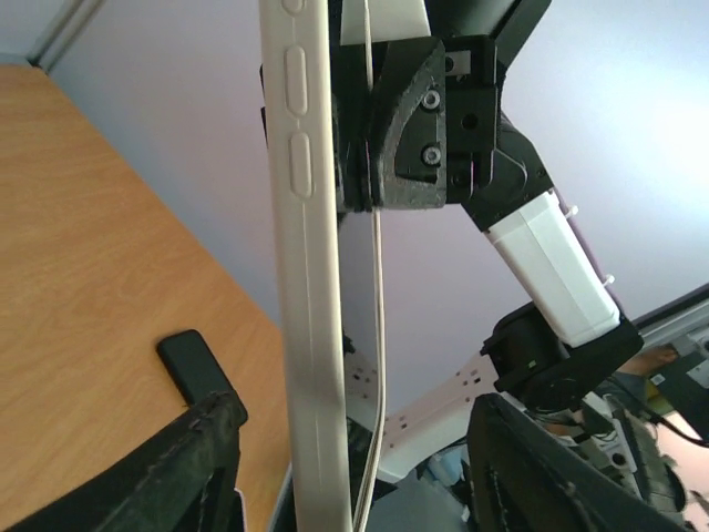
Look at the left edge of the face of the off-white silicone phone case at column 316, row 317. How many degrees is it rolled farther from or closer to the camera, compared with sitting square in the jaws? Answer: 5° farther
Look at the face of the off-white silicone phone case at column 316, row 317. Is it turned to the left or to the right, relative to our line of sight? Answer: left
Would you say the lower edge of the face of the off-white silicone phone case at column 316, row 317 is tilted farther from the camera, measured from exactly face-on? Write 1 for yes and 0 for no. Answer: 1
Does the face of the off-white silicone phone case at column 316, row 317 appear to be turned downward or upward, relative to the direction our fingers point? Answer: up
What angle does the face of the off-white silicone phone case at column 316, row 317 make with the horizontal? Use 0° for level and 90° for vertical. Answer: 82°
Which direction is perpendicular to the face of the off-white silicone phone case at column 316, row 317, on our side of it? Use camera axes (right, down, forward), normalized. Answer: x=-0.09, y=0.21, z=-0.97
